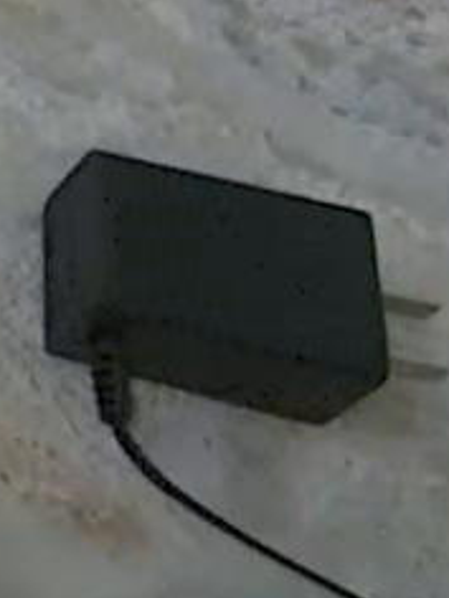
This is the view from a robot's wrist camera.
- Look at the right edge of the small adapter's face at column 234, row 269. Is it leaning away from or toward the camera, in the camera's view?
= away
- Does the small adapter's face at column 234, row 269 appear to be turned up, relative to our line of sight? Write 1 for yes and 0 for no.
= 1
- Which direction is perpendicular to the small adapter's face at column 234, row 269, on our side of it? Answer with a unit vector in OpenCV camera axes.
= x=0.44, y=-0.44, z=-0.79
